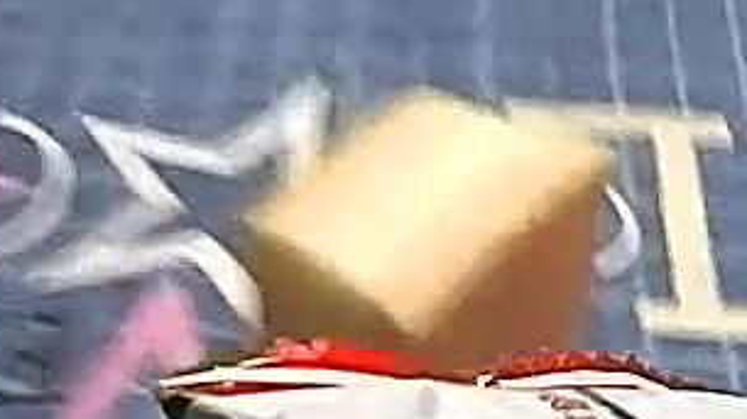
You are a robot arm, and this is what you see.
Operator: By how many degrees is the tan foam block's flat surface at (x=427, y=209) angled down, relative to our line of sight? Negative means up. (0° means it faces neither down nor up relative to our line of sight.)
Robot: -47
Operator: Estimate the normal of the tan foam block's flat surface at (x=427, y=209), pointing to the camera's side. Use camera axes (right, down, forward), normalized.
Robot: (-0.01, -0.73, -0.68)
